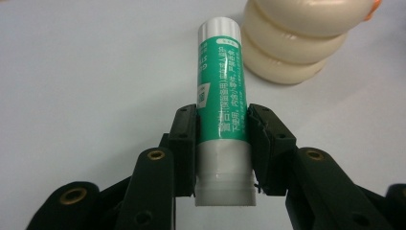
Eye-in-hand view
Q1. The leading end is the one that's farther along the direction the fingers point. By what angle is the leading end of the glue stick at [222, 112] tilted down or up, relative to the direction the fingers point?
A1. up by 46 degrees

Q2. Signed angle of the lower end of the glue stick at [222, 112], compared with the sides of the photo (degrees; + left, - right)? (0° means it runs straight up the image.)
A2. -2

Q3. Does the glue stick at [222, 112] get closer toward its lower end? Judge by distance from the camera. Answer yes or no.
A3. yes

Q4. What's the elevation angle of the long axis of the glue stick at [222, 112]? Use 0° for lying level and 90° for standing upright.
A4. 2 degrees

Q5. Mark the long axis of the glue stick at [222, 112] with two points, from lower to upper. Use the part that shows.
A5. [225, 205] and [219, 17]

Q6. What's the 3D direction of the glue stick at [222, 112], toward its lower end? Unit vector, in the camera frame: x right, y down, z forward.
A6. [-0.01, 0.90, -0.44]

